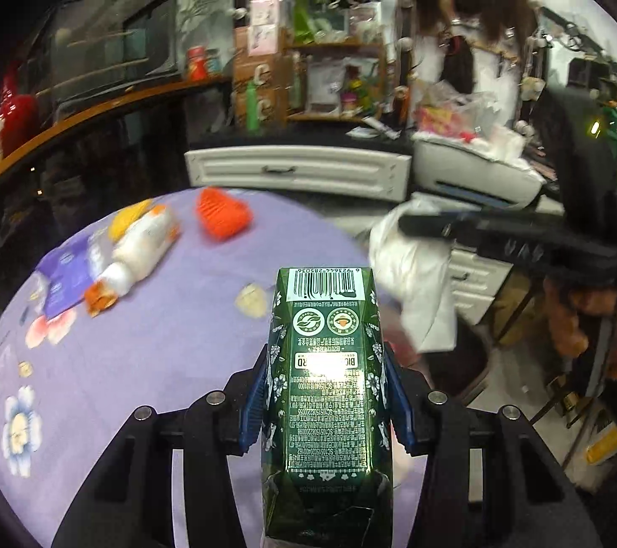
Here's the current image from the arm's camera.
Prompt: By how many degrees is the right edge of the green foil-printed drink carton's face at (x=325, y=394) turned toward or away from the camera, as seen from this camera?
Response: 0 degrees

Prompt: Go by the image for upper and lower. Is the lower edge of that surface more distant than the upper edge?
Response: no

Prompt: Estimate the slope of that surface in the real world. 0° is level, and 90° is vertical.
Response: 10 degrees

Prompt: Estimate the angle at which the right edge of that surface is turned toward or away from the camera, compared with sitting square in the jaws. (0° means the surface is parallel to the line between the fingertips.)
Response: toward the camera by 1 degree

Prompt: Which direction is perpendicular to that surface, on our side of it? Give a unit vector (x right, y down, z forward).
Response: (-0.06, -0.61, -0.79)

